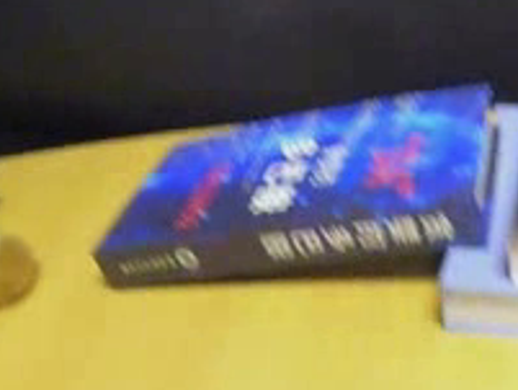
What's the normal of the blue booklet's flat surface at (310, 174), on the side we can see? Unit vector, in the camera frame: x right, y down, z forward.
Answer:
[-0.37, -0.83, -0.42]
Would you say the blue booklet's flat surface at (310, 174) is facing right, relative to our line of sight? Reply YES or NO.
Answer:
NO
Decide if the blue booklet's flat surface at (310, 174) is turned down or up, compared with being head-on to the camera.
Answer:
up
